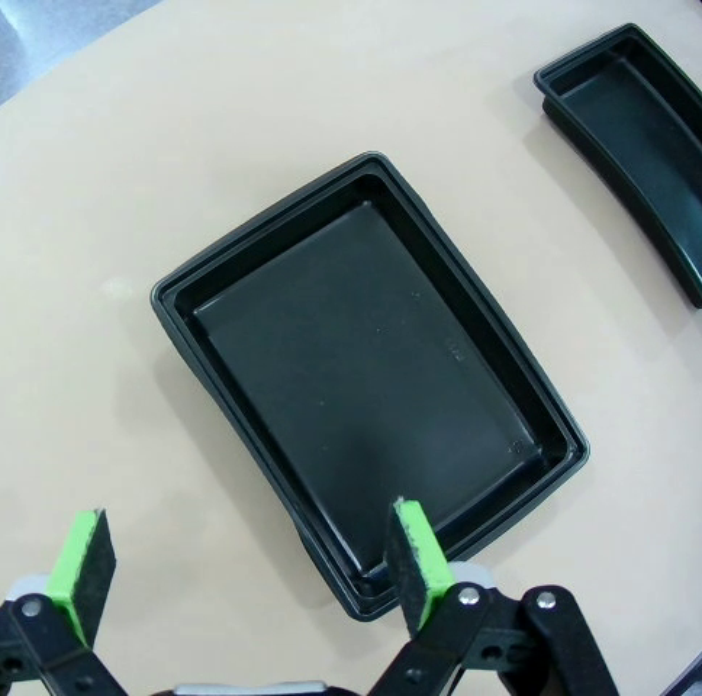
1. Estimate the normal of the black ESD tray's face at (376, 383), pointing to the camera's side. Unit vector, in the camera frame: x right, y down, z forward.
(0.08, -0.17, -0.98)
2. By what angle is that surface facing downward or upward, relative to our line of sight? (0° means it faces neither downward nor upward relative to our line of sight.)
6° up.
